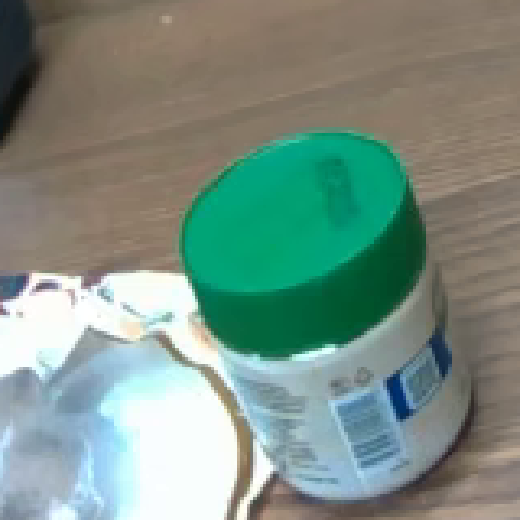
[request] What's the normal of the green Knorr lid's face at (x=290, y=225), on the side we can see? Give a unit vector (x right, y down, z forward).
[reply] (-0.35, -0.68, -0.64)
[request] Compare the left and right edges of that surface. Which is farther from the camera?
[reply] The left edge
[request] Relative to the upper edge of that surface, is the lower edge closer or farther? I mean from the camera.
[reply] Closer
